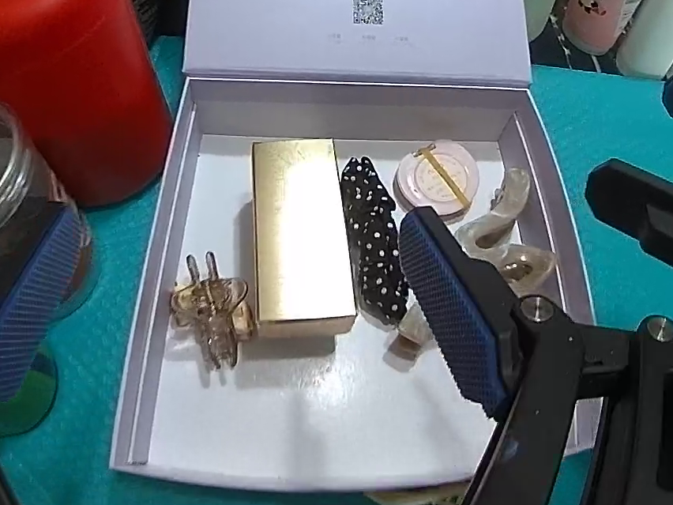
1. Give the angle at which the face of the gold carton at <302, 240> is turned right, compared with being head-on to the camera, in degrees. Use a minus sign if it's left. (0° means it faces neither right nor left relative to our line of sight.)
3
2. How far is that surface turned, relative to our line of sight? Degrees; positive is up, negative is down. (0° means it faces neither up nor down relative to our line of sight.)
24
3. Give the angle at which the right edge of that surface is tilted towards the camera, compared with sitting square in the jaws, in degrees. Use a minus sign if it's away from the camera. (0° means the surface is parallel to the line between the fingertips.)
5
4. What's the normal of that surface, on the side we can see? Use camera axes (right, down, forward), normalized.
(0.10, -0.39, -0.91)
